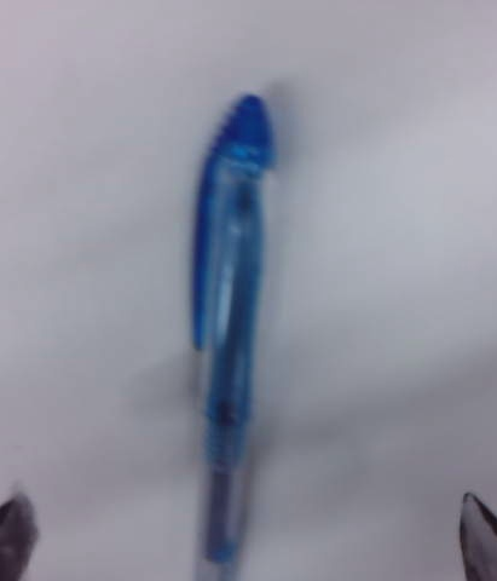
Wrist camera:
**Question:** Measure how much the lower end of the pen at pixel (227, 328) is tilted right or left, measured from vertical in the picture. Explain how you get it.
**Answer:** Ends: lower (220, 580); upper (233, 93)
Result: Left by 2 degrees

